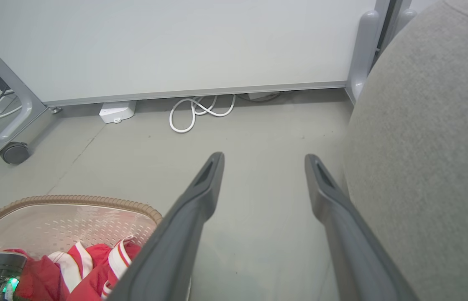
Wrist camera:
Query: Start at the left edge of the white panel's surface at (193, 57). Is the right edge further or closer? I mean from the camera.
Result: Closer
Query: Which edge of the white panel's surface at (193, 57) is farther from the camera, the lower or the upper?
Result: The lower edge
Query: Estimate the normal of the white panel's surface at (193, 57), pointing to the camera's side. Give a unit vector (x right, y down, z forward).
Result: x=-0.12, y=0.76, z=-0.64
